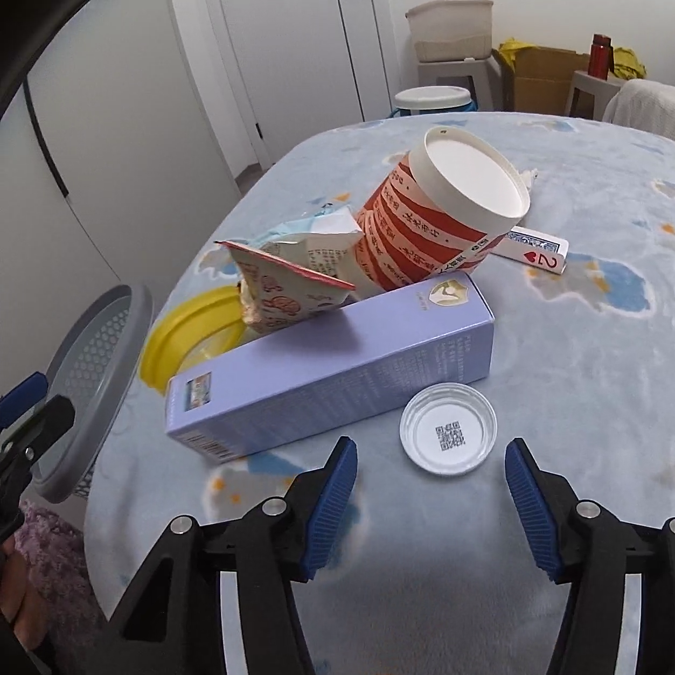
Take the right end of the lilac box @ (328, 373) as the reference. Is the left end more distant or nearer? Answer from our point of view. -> more distant
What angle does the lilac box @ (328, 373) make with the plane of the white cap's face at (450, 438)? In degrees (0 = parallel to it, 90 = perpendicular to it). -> 1°
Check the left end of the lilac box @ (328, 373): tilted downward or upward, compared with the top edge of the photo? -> down
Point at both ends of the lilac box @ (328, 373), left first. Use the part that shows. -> (168, 436) and (492, 313)
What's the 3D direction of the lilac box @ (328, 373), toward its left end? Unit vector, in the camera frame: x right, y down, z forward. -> (-0.92, 0.35, 0.16)
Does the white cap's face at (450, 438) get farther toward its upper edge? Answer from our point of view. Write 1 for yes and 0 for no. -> 1
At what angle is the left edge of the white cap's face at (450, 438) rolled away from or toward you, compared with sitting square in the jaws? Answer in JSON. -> {"direction": "away", "degrees": 6}
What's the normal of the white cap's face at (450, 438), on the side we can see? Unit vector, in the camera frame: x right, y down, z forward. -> (-0.33, -0.60, -0.73)
